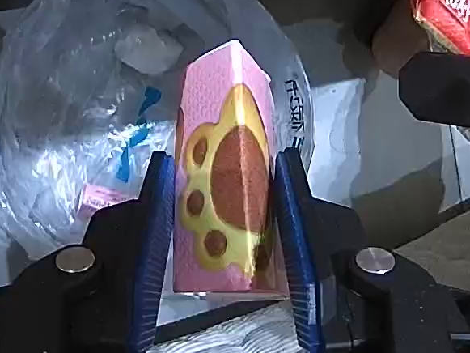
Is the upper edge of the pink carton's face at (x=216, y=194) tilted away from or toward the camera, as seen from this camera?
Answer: Away
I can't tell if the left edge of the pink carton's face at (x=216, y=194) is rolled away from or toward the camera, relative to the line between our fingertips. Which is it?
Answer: Away
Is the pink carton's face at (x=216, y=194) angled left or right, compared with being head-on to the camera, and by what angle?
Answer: Left by 34°
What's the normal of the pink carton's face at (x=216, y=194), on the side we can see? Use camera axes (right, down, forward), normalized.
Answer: (-0.51, -0.26, -0.82)
